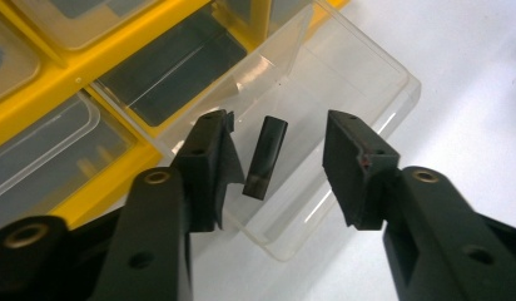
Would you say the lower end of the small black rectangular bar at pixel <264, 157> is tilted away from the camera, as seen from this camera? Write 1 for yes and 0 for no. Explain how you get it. Ends: lower <251, 197>; upper <277, 118>
Axis, upper to lower (right, down, forward): (-0.31, 0.93, -0.21)
Result: 0
